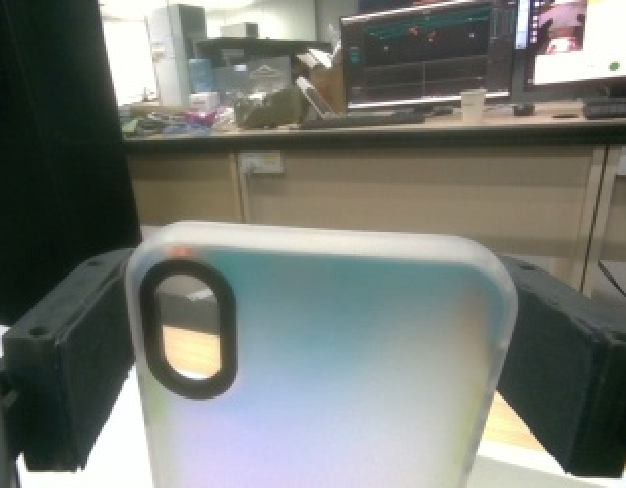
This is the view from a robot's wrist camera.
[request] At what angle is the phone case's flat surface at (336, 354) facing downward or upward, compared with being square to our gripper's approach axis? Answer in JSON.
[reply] {"direction": "down", "degrees": 4}
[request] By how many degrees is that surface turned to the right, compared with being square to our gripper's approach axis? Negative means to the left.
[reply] -4
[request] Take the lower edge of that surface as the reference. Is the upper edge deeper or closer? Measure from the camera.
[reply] Closer.
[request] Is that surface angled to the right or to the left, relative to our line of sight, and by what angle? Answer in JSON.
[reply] {"direction": "right", "degrees": 5}
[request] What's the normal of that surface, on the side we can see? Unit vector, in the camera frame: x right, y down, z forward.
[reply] (0.03, 0.37, -0.93)
